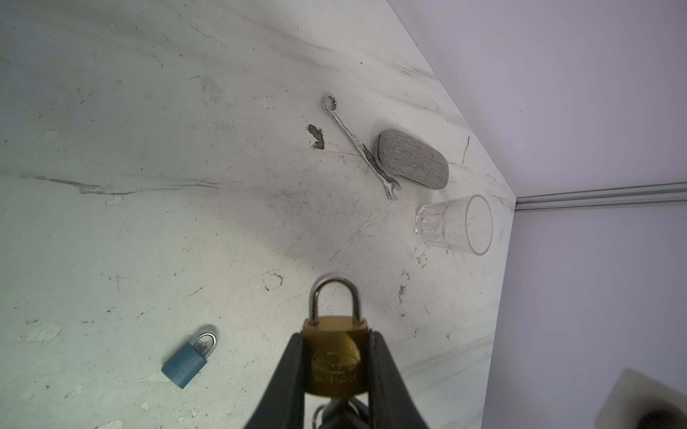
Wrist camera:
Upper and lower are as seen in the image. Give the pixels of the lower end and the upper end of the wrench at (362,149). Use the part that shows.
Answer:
(399,197) and (322,98)
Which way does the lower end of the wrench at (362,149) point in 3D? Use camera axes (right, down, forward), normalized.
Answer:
(0.64, 0.62, 0.45)
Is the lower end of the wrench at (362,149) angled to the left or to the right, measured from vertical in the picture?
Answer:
right
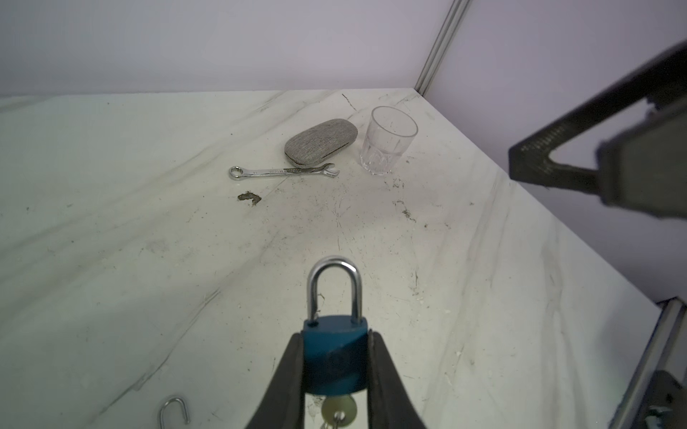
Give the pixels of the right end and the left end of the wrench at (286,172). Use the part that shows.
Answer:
(338,169) and (228,174)
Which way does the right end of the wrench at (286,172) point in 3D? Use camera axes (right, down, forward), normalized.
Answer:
(0.91, -0.11, 0.41)
